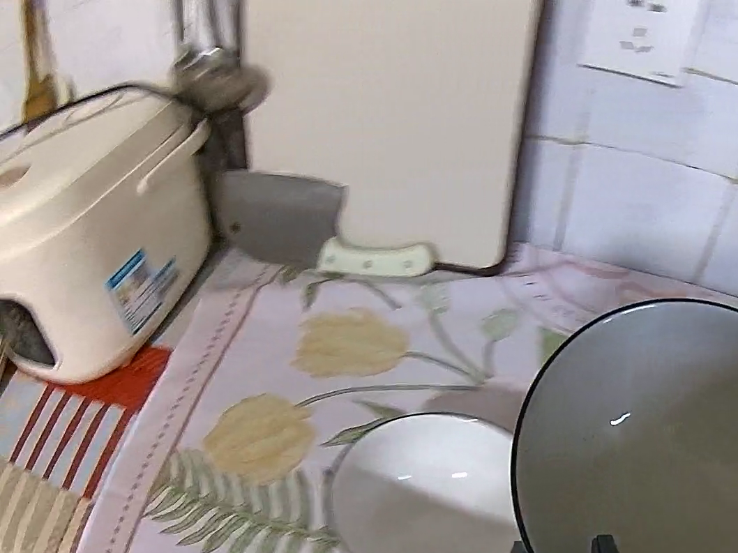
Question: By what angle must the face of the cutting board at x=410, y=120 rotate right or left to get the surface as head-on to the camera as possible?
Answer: turn it right by 20°

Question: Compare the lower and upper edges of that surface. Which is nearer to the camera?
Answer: the upper edge

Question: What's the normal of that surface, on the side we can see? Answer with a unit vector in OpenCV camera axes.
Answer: (-0.37, 0.49, -0.79)

